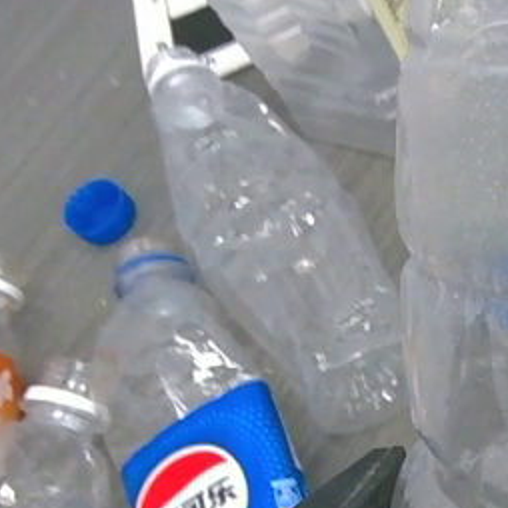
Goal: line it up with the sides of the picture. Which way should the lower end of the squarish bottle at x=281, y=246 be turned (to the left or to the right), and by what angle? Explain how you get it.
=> Ends: lower x=386, y=418; upper x=163, y=51
Result: turn it to the left by 31°
